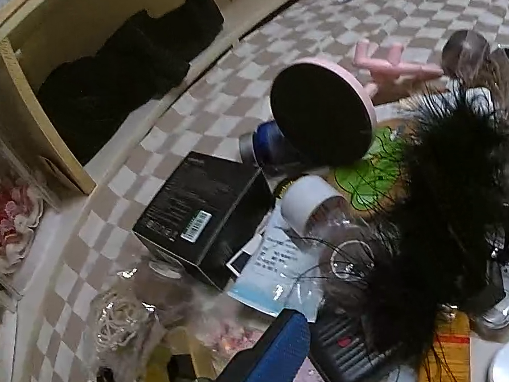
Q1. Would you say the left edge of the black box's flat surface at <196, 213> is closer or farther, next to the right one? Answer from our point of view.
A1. Farther.

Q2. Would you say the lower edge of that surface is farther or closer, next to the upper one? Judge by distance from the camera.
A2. Closer.

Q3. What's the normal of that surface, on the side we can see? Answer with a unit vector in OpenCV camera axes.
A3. x=-0.34, y=-0.64, z=-0.68

